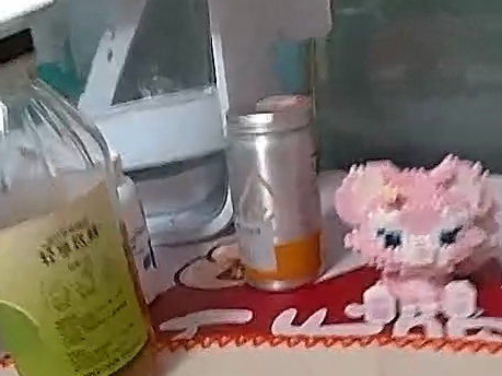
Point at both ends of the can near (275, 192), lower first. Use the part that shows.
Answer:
(284, 289) and (268, 96)
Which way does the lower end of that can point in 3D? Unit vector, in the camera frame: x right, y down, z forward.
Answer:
x=0.12, y=0.96, z=0.26
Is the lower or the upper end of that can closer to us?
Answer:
the upper end
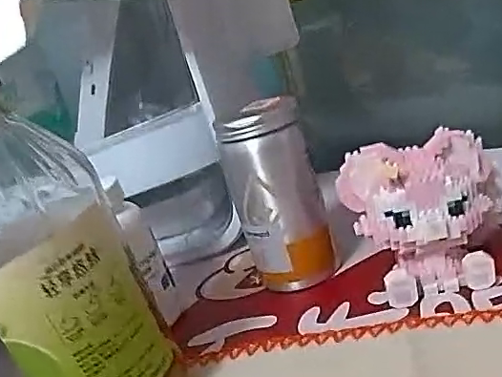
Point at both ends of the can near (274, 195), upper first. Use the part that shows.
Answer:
(245, 104) and (304, 288)
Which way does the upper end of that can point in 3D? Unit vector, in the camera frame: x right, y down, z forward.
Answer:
x=-0.32, y=-0.92, z=-0.22
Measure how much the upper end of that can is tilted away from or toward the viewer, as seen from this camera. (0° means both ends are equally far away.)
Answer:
14 deg toward the viewer
